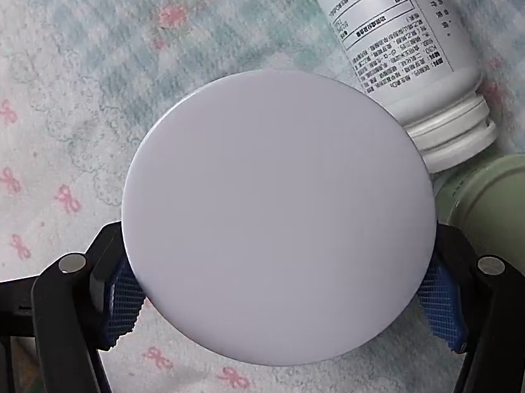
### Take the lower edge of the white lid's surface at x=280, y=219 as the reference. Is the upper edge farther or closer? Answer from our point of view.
Closer

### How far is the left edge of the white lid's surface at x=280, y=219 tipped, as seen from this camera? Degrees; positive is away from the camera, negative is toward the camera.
2

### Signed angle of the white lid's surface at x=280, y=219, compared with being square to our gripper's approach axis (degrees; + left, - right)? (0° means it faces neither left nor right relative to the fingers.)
3

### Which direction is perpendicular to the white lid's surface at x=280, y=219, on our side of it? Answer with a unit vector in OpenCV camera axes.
x=-0.08, y=0.15, z=-0.98

